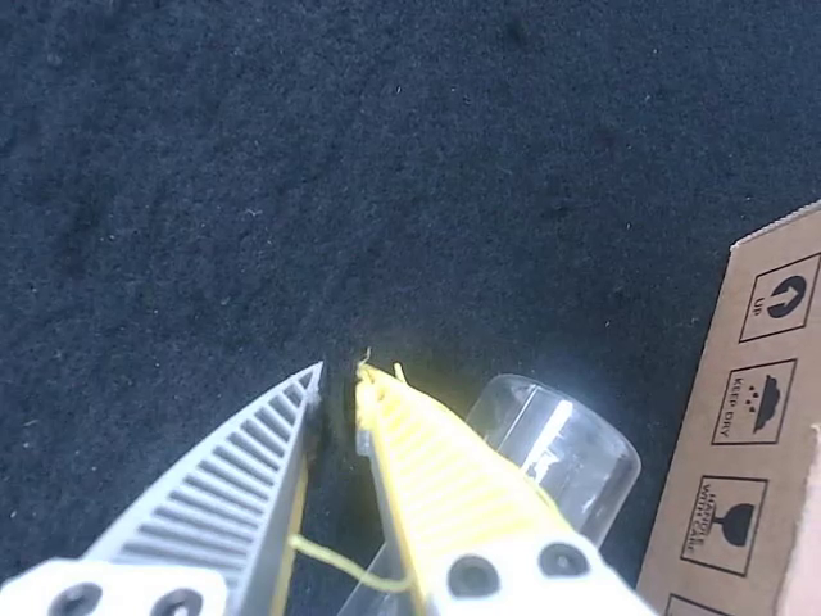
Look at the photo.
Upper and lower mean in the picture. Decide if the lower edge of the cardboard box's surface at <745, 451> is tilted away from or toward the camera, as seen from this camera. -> Toward
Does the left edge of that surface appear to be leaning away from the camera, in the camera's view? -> Yes
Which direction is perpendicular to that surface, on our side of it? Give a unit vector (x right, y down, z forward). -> x=-0.91, y=-0.42, z=-0.01
